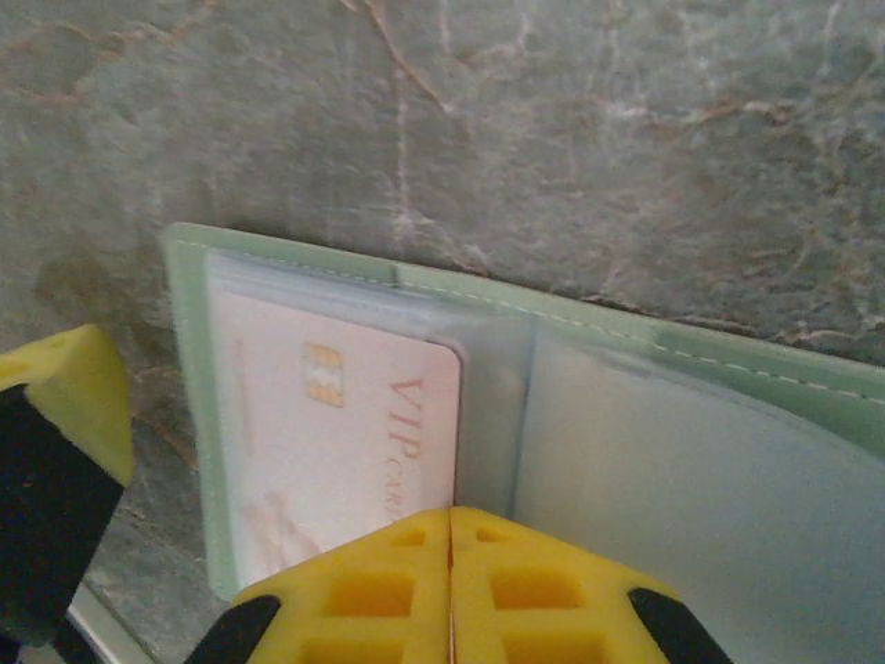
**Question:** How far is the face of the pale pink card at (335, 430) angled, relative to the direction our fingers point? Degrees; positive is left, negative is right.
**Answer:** 30

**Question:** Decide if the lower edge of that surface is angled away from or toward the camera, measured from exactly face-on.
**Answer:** Away

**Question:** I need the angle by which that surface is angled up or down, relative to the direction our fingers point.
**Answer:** 9° up

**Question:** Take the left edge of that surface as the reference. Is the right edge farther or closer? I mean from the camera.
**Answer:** Closer

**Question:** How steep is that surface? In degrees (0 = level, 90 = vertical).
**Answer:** 1°

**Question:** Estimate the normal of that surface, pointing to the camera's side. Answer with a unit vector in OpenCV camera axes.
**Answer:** [-0.51, 0.26, -0.82]

